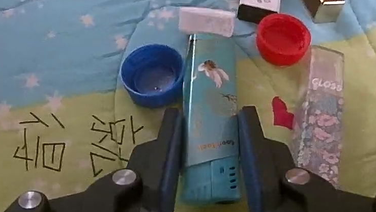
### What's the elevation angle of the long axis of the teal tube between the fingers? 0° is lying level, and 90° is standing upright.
5 degrees.

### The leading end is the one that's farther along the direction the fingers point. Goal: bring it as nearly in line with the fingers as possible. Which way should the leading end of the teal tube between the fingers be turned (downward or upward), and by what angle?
Turn it downward by 37 degrees.

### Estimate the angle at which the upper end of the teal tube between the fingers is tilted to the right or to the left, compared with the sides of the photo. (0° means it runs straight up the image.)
0 degrees.

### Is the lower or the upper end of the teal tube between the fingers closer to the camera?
The lower end.

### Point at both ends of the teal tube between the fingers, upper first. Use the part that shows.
<210, 33> and <210, 205>

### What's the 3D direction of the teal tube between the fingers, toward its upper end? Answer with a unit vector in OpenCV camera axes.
[0.03, -0.91, 0.41]

